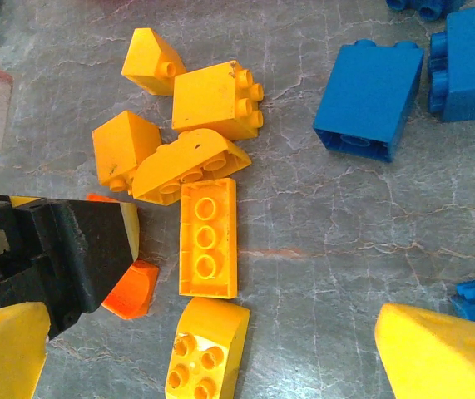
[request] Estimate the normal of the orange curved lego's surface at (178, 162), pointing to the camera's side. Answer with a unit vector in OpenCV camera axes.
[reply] (-0.42, -0.13, -0.90)
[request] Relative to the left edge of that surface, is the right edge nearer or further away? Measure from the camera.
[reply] nearer
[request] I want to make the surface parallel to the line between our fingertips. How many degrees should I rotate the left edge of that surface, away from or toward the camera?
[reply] turn it toward the camera by 29°
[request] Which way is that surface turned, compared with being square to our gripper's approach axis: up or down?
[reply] up
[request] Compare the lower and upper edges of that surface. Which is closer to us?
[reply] lower
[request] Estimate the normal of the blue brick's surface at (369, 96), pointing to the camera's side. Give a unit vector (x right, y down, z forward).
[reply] (-0.43, -0.15, -0.89)
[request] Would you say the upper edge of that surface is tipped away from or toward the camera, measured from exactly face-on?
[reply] away
